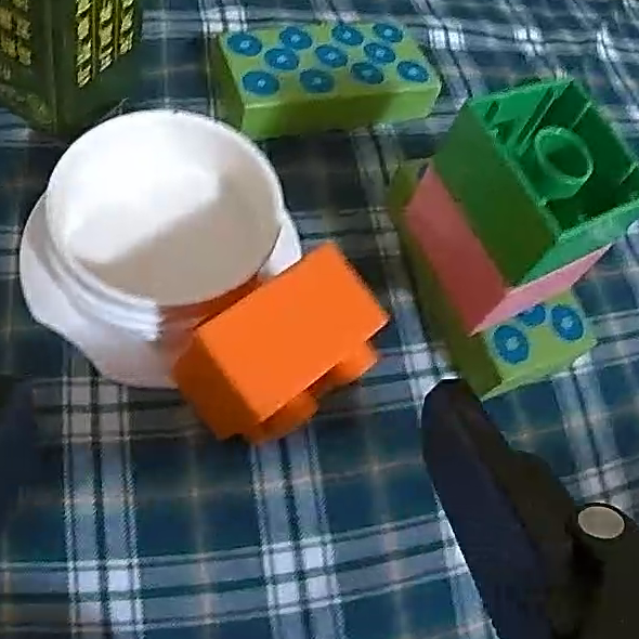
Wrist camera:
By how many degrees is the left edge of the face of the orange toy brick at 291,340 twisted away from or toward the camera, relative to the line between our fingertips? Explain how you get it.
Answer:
Normal (right, down, forward): (0.27, -0.24, -0.93)
Line between the fingertips: (0.99, -0.01, 0.15)
Result: toward by 7 degrees
